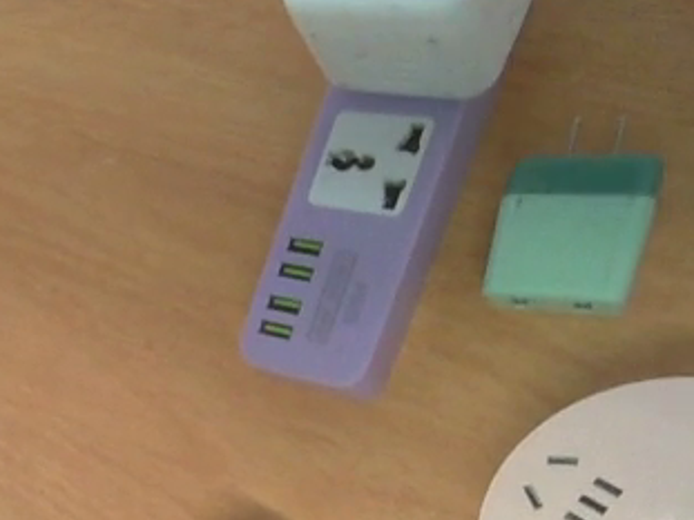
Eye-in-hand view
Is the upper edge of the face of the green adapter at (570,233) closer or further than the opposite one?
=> Further
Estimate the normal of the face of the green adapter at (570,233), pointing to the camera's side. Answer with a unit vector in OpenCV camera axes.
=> x=-0.24, y=-0.26, z=-0.94
